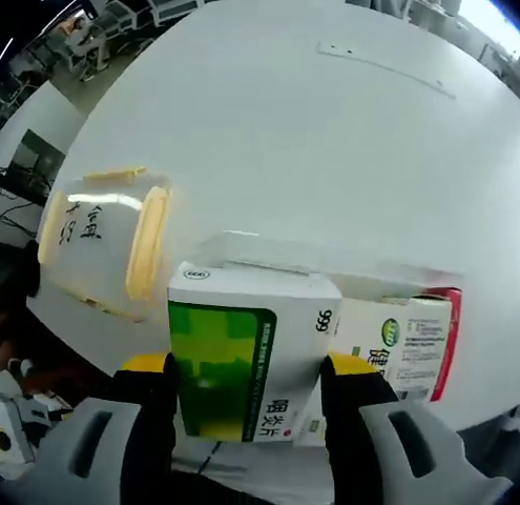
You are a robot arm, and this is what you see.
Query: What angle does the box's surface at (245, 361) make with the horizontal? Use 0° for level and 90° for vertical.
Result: 26 deg
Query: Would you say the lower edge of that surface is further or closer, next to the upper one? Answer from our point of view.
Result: Further
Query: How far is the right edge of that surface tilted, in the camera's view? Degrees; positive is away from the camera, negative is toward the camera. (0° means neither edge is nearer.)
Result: 2
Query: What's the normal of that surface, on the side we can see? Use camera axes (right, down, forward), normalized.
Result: x=0.08, y=0.21, z=-0.97
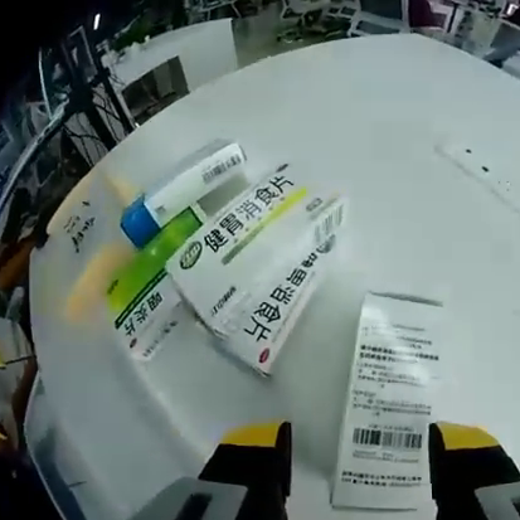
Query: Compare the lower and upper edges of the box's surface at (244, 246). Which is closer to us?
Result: The lower edge
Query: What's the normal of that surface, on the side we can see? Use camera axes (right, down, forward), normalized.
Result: x=-0.24, y=-0.46, z=-0.86
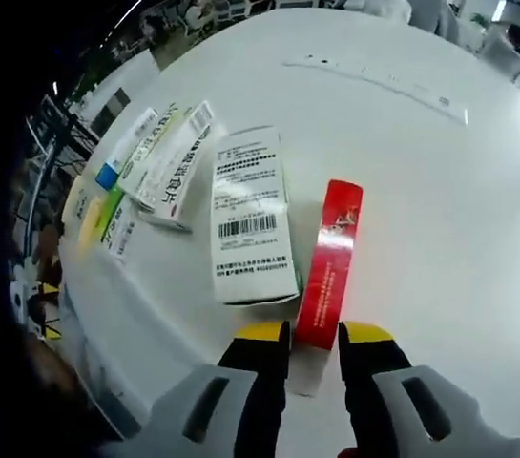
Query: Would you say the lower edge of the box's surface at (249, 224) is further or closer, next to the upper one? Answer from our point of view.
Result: Closer
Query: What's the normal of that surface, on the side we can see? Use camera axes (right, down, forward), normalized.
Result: x=-0.26, y=-0.28, z=-0.92
